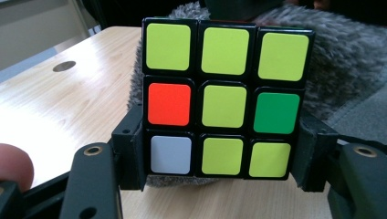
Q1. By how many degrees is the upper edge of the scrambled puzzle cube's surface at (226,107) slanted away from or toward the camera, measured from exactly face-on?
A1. toward by 14°

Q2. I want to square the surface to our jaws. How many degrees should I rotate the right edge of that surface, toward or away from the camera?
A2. turn it away from the camera by 1°

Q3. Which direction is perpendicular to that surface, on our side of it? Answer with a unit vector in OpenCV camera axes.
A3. (-0.01, 0.24, -0.97)

